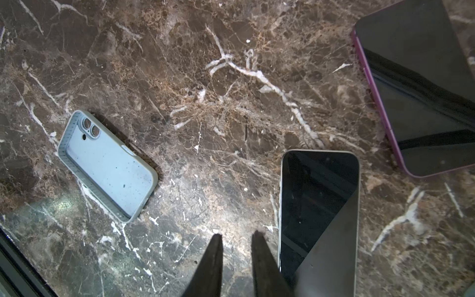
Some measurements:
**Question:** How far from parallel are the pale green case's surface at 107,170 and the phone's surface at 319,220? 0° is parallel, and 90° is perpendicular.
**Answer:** 5 degrees

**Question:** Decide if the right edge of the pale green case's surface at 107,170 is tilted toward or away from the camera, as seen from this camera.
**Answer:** toward

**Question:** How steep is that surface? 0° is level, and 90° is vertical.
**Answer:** 1 degree

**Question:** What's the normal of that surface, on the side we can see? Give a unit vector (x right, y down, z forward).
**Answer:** (-0.22, 0.00, -0.98)

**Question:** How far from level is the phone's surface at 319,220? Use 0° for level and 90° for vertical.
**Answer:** 5 degrees

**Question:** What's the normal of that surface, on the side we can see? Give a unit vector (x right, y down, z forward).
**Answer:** (-0.29, 0.02, -0.96)

